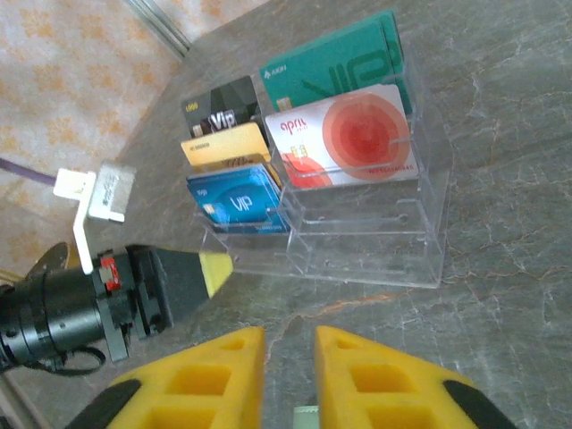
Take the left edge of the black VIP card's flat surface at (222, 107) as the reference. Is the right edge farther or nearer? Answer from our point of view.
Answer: Nearer
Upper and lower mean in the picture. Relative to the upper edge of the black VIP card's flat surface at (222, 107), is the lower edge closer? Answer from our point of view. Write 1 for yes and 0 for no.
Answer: 0
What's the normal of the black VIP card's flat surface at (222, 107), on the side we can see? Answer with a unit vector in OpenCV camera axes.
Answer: (-0.58, 0.34, -0.74)
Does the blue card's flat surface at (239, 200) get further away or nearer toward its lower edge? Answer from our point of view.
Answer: Further away
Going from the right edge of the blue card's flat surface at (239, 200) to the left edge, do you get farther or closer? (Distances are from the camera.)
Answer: Farther
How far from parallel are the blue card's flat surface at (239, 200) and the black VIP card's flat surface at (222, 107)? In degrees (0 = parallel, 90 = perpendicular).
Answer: 15°
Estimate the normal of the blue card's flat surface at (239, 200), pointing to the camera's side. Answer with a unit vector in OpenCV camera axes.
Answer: (-0.50, 0.57, -0.65)
